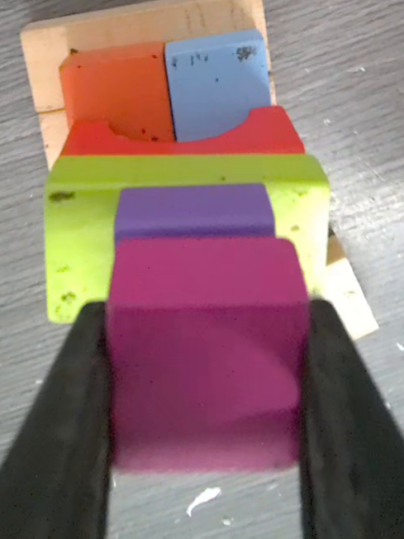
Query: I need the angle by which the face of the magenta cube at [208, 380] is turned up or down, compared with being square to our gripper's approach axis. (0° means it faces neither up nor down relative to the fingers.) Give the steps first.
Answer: Normal (right, down, forward): x=0.02, y=0.54, z=-0.84
Fingers: x=-0.02, y=-0.76, z=0.65
Result: Up by 17 deg
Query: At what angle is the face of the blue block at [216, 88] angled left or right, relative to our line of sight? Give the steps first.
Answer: Normal (right, down, forward): x=0.05, y=0.49, z=-0.87
Result: Right by 5 deg
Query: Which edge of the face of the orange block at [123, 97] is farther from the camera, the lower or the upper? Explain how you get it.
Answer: Normal (right, down, forward): x=0.06, y=0.51, z=-0.86
Result: Lower
